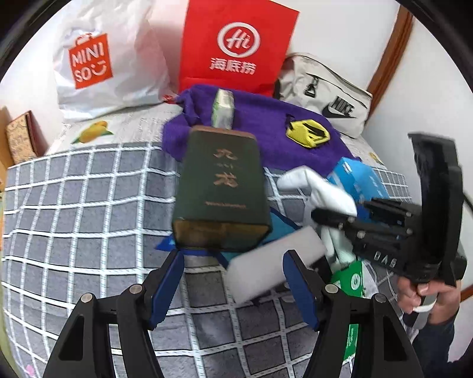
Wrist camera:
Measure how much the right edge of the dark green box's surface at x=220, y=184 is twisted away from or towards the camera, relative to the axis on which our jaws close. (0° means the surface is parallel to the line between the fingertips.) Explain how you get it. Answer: Normal (right, down, forward): [0.22, -0.61, -0.76]
Line between the fingertips: [1.00, 0.01, 0.03]
Result: away from the camera by 11 degrees
